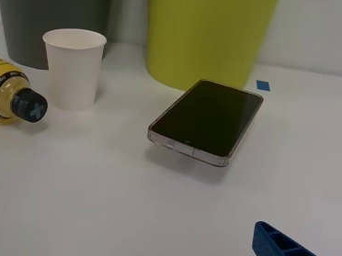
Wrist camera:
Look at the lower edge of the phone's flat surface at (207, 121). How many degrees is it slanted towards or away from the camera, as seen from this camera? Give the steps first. Normal (right, down, forward): (0.16, -0.85, -0.50)
Result: towards the camera by 62°
